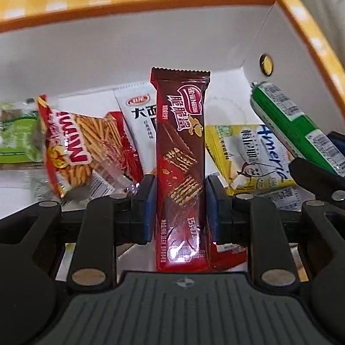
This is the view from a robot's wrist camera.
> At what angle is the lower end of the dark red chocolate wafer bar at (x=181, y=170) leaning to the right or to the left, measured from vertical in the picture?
Right by 1 deg
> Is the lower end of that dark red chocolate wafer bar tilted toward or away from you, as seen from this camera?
Toward
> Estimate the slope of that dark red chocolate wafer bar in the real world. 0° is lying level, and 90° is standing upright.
4 deg
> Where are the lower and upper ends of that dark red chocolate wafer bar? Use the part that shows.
(x=183, y=271) and (x=179, y=67)
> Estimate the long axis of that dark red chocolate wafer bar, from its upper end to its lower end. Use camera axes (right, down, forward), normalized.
[0.01, 0.97, -0.24]
